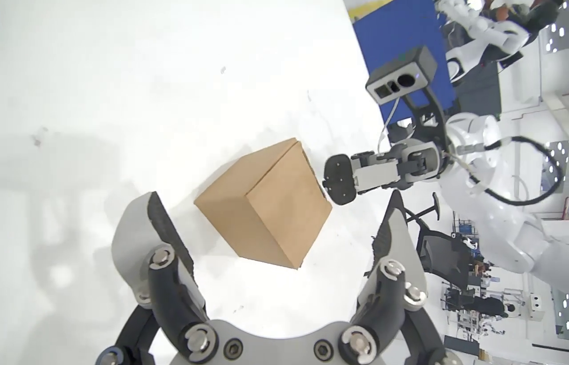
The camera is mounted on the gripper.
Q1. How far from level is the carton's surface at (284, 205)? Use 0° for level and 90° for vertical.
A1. 0°

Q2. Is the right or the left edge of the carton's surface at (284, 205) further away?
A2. right

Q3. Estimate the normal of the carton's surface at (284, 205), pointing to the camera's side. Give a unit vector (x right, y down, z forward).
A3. (0.74, -0.10, -0.66)

